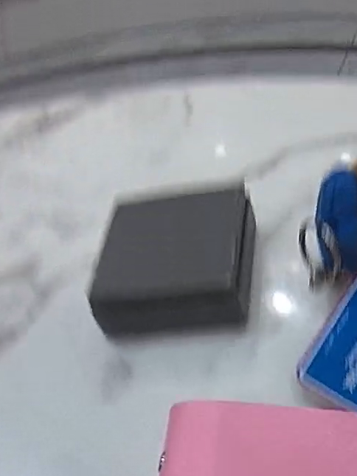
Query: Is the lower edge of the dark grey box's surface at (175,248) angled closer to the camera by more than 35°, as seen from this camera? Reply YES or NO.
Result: YES
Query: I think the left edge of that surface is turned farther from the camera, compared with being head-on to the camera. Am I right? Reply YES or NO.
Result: YES
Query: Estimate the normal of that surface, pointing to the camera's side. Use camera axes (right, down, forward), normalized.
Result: x=-0.29, y=-0.69, z=-0.66
